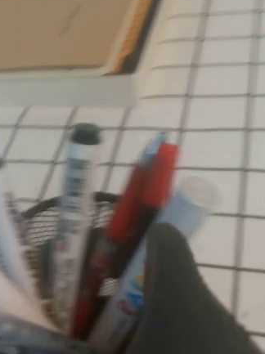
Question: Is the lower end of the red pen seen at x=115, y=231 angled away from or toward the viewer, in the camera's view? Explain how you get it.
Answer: Ends: lower x=69, y=334; upper x=160, y=131
Axis, upper to lower (right, down, forward): [-0.35, 0.80, 0.49]
Result: away

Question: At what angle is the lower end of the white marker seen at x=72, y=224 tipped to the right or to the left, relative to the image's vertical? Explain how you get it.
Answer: Ends: lower x=59, y=331; upper x=85, y=123
Result: 7° left

